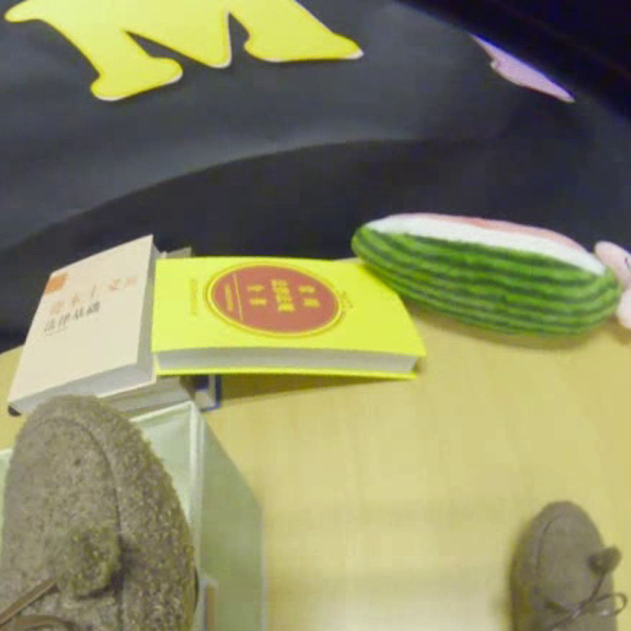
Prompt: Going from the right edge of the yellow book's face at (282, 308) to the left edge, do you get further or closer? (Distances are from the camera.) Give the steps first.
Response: Normal (right, down, forward): [0.17, -0.78, -0.60]
Result: Closer

